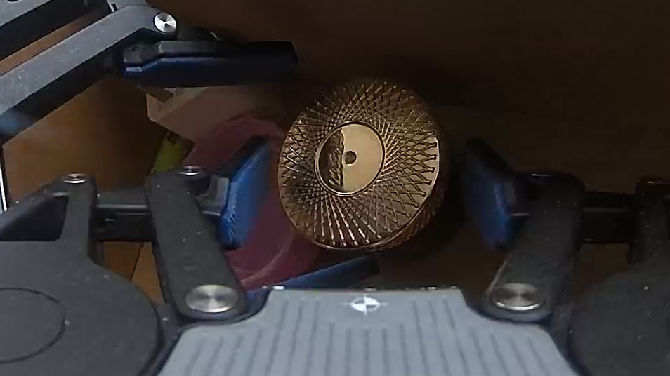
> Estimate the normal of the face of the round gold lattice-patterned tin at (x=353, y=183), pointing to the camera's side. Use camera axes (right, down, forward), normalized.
(-0.44, -0.24, -0.86)
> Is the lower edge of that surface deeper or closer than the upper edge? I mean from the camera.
closer
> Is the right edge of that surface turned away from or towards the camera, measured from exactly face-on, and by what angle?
25° towards
